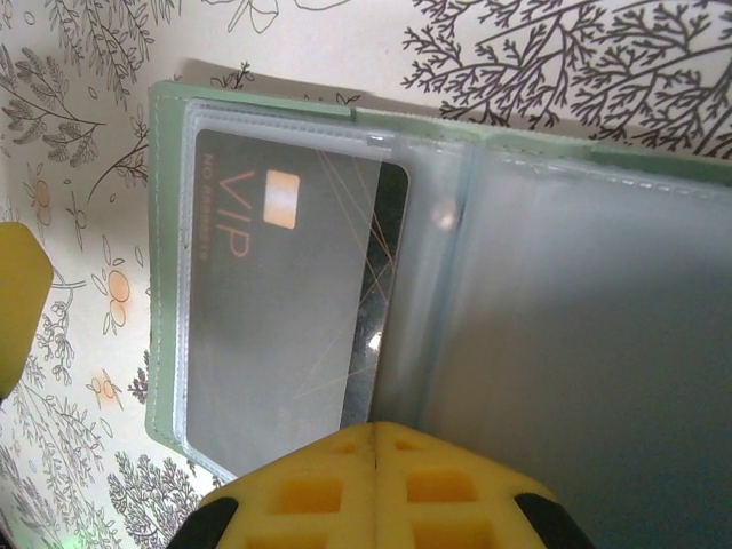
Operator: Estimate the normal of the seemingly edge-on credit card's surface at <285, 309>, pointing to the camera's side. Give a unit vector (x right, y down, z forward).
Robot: [-0.51, 0.14, -0.85]
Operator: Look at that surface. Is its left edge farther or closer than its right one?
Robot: Farther.
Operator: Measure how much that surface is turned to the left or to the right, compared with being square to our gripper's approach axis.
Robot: 32° left.
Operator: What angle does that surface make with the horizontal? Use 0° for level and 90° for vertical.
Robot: 2°.
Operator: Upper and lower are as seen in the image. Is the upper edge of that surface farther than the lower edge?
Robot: No.
